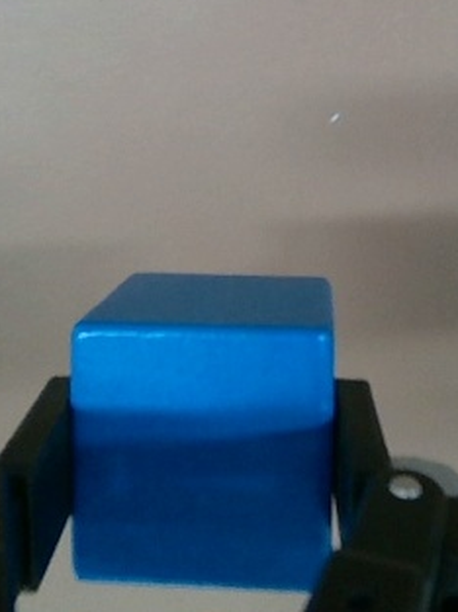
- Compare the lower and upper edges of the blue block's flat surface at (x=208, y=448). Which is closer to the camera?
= upper
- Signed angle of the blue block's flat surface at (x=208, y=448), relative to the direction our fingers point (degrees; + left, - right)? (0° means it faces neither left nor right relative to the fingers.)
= 5
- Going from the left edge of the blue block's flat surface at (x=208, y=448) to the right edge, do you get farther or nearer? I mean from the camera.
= nearer
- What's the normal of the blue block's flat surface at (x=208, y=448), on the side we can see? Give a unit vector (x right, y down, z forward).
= (-0.12, 0.21, -0.97)
